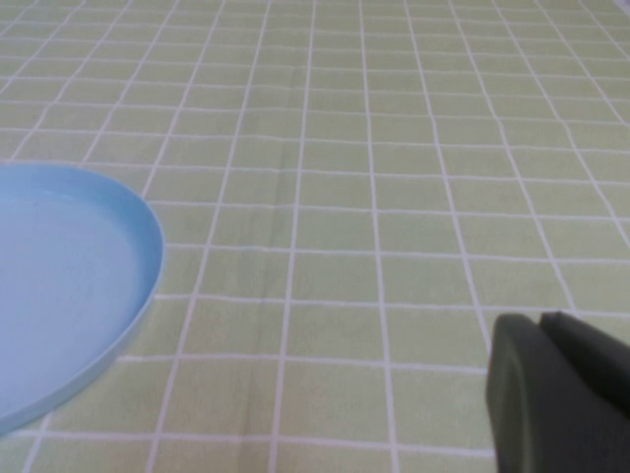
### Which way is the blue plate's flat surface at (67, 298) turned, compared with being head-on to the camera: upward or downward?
Upward

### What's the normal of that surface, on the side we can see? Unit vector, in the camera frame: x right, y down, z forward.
(0.02, -0.76, -0.65)

